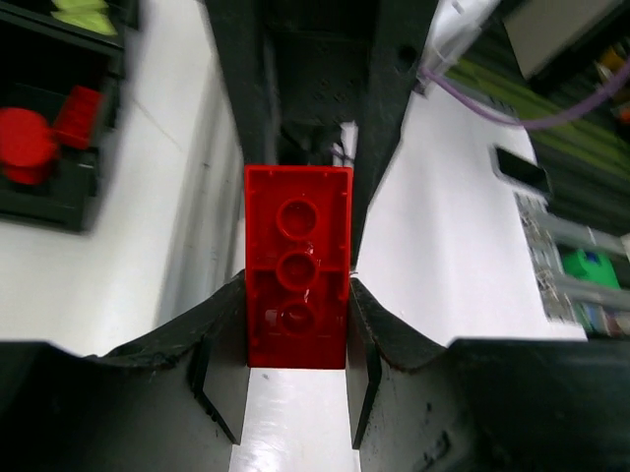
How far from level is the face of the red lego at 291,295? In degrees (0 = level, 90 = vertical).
42°
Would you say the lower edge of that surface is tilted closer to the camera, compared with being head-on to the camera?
nope
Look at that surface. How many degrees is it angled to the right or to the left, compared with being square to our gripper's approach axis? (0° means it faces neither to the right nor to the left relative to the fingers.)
2° right
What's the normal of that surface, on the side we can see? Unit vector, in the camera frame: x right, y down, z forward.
[0.02, 0.14, -0.99]
